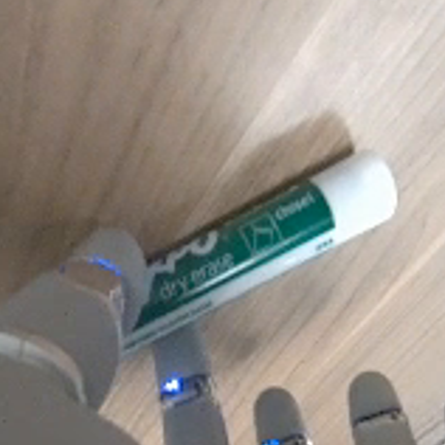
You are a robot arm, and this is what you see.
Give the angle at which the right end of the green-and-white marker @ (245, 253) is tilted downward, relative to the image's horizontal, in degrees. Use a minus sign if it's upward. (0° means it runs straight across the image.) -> -28
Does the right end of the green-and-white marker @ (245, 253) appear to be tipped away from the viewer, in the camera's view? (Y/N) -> Y
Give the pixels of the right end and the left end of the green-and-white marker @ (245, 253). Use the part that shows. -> (391, 174) and (114, 324)
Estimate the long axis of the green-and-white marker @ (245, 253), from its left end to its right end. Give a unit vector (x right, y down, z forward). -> x=0.87, y=-0.40, z=0.30
